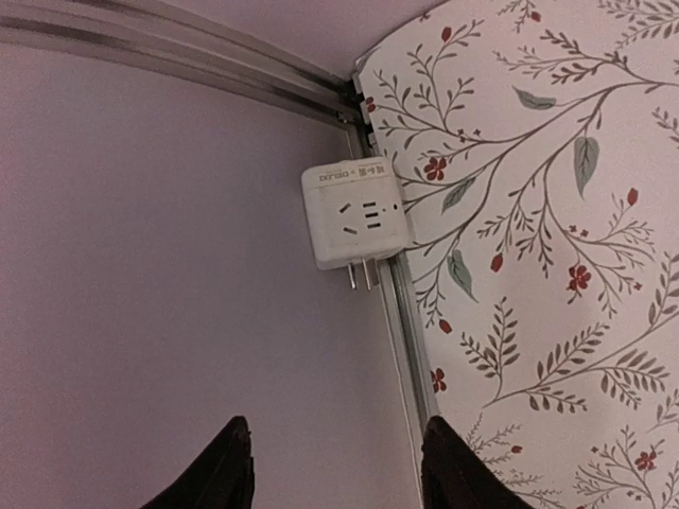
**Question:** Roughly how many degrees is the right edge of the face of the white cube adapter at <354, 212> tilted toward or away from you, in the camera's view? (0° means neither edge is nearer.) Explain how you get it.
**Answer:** Normal (right, down, forward): x=0.05, y=-0.12, z=-0.99
Result: 6° away

